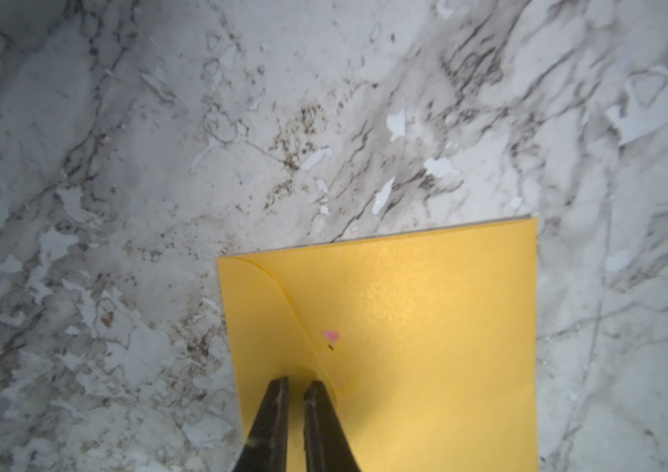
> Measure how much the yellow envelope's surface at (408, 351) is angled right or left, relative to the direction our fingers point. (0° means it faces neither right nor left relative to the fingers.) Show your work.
Normal (right, down, forward): x=0.14, y=0.14, z=-0.98
Fingers: x=-0.13, y=-0.44, z=0.89
Result: 0 deg.
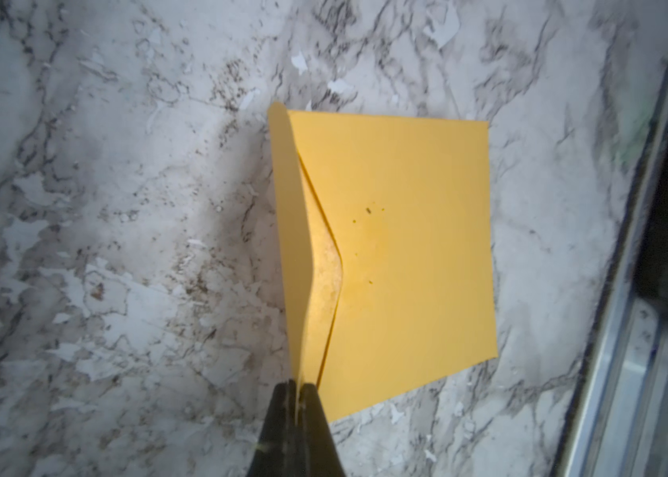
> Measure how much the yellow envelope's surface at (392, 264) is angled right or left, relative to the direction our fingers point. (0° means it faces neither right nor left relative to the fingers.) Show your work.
Normal (right, down, forward): x=0.46, y=0.00, z=-0.89
Fingers: x=-0.15, y=-0.44, z=0.89
Result: Right by 20 deg.
